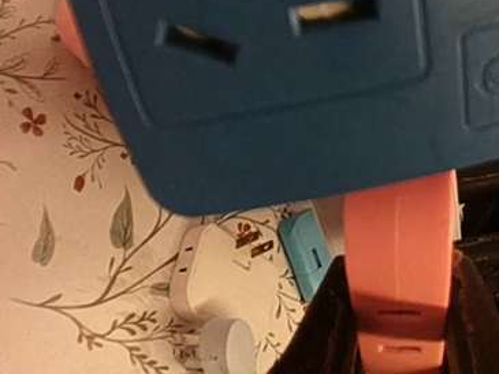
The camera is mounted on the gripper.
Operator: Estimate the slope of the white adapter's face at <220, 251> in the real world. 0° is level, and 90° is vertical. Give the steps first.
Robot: Normal (right, down, forward): x=0.76, y=-0.05, z=-0.65
Up: x=0.71, y=-0.19, z=-0.68
Result: 9°
